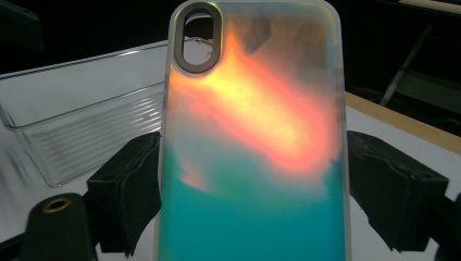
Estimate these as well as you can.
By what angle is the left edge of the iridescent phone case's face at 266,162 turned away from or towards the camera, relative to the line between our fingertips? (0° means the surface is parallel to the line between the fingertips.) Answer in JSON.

{"direction": "away", "degrees": 1}

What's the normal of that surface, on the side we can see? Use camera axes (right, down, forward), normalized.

[-0.02, -0.16, -0.99]

